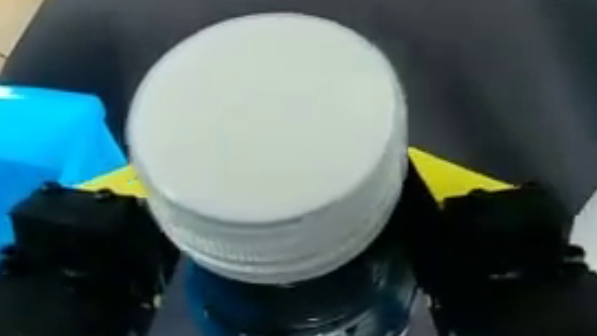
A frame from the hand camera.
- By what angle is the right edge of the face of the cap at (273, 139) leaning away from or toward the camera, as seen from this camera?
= 3° toward.
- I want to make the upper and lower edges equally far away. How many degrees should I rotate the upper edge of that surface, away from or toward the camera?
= Turn it 27° toward the camera.
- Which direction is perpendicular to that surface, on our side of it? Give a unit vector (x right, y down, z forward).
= x=-0.01, y=-0.40, z=-0.92
